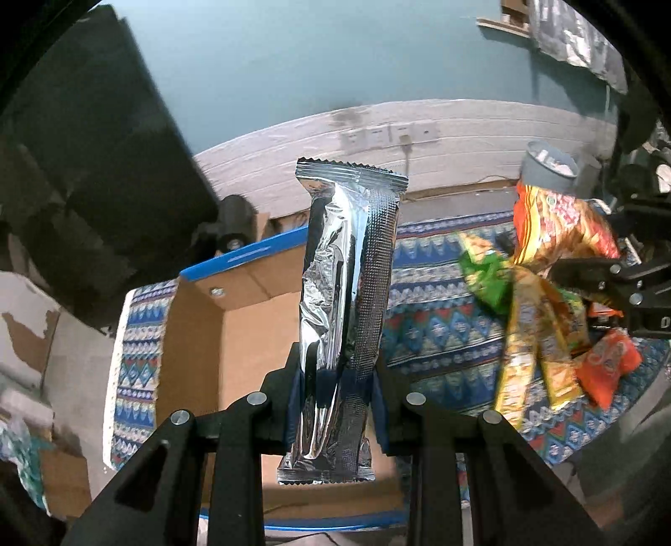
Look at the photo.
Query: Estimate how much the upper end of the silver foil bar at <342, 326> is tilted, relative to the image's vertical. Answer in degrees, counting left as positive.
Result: -6
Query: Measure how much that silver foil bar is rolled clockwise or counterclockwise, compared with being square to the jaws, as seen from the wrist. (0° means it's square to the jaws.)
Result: clockwise by 5°
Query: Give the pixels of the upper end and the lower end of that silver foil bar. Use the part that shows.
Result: <356, 161> and <325, 489>
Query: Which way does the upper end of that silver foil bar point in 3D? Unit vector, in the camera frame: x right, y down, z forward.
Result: x=0.09, y=-1.00, z=-0.01
